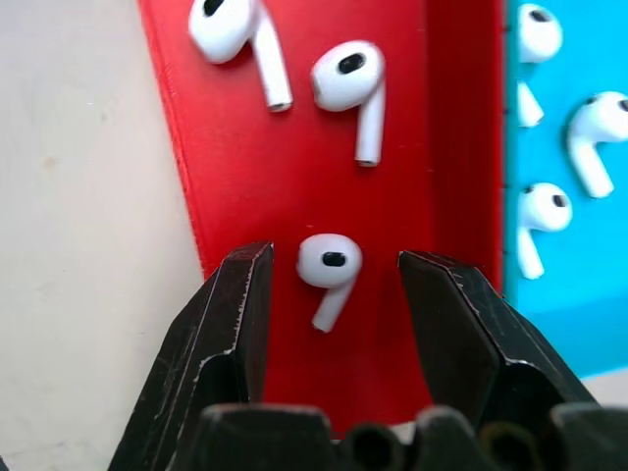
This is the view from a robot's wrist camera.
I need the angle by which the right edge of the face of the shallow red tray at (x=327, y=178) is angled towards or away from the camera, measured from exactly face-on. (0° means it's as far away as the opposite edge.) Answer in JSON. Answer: {"direction": "away", "degrees": 12}
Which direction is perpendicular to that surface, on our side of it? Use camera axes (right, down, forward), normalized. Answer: x=0.17, y=0.25, z=-0.95
